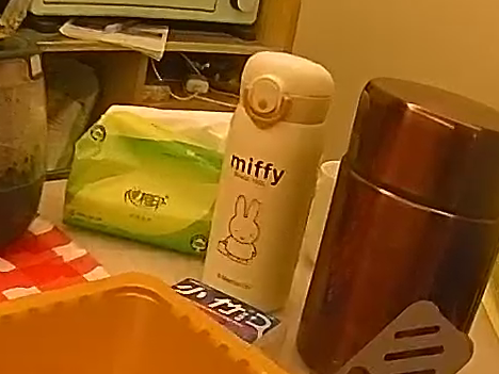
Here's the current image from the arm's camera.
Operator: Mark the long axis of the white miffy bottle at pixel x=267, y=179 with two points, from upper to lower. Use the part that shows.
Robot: x=290, y=54 and x=242, y=304
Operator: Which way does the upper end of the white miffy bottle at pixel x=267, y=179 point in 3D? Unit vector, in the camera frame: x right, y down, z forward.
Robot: x=0.17, y=-0.93, z=-0.33
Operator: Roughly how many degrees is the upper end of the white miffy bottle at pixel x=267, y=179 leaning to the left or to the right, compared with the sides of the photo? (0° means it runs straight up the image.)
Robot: To the right by 11°.
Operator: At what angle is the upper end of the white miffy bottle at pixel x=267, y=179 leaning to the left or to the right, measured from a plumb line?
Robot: To the left by 2°.
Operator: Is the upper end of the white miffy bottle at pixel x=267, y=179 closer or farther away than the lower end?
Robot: Closer.
